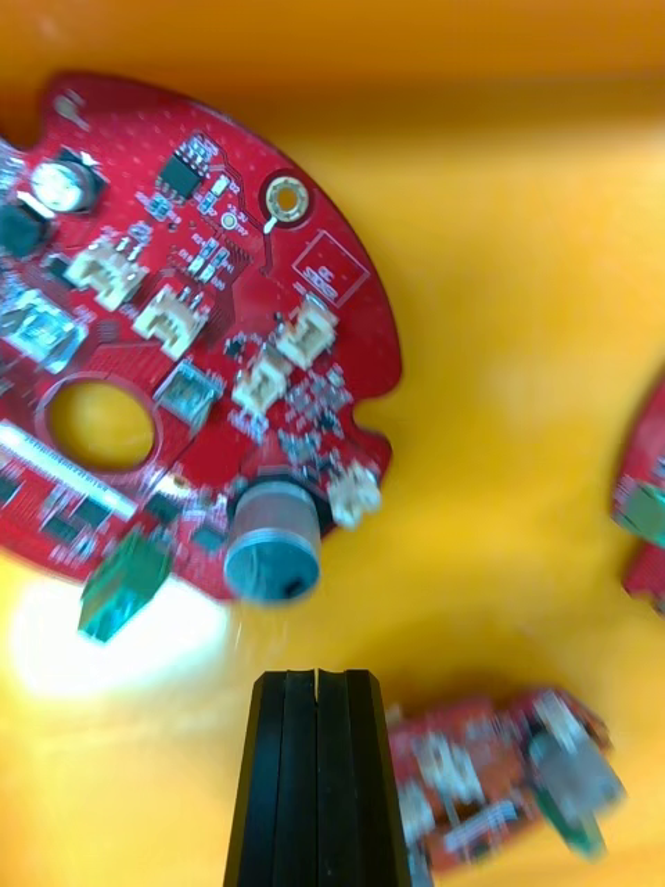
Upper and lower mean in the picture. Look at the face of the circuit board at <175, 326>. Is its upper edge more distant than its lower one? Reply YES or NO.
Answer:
NO
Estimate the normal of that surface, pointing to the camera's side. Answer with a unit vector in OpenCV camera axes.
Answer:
(0.11, 0.49, -0.87)
